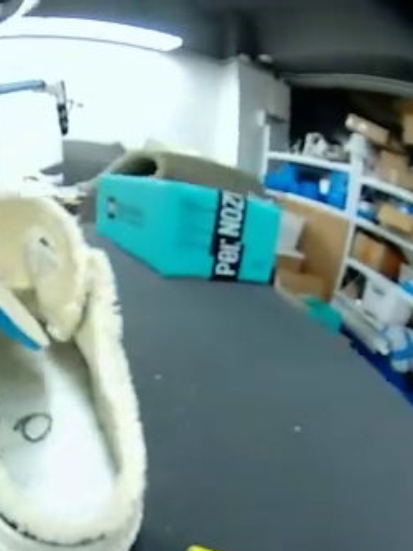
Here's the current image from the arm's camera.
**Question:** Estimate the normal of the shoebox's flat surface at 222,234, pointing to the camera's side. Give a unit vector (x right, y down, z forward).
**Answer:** [0.53, 0.32, -0.78]

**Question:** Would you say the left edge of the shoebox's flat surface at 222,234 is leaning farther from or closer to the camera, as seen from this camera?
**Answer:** closer to the camera

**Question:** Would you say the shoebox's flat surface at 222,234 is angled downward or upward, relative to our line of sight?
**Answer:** downward

